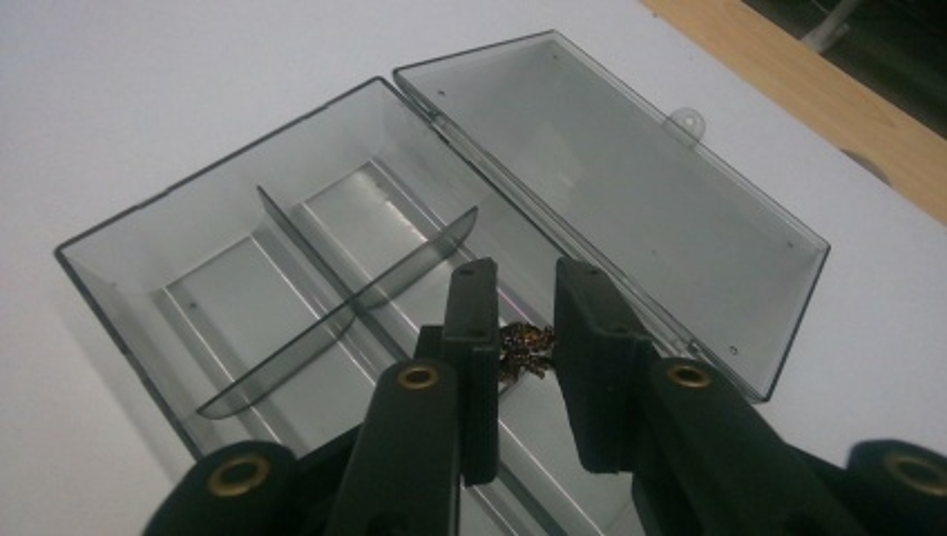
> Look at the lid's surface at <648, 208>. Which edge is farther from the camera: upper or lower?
the upper edge
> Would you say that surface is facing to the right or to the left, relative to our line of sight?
to the right
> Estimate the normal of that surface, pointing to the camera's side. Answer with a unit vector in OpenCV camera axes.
(0.10, -0.42, -0.90)
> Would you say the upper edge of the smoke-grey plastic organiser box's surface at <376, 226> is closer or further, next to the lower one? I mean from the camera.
further
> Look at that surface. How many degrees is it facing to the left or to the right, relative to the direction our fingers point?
to the right by 9 degrees
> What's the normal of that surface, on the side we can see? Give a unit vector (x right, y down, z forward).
(0.12, -0.44, -0.89)
